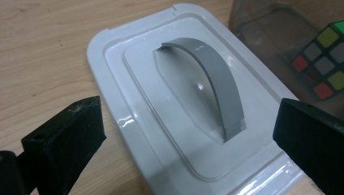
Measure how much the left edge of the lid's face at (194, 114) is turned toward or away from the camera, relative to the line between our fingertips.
0 deg
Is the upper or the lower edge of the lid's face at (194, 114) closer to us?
Lower
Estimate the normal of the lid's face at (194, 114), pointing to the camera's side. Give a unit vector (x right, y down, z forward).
(0.00, -0.47, -0.88)
